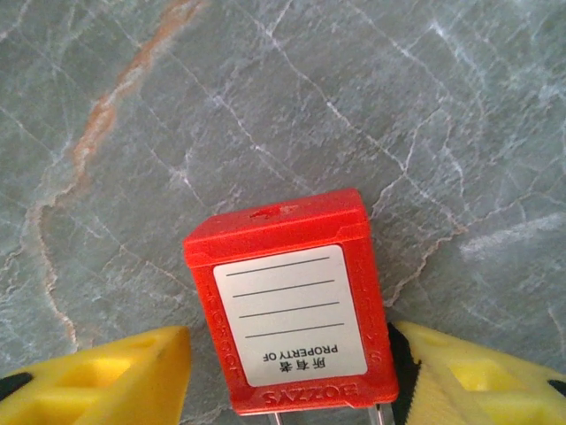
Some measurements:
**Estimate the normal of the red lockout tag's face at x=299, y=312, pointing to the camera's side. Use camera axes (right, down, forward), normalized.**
x=-0.12, y=0.26, z=-0.96

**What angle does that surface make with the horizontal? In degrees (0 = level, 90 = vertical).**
0°.

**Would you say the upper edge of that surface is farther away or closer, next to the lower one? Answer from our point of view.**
Closer.

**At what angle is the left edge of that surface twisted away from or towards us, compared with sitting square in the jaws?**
Away from us by 6°.

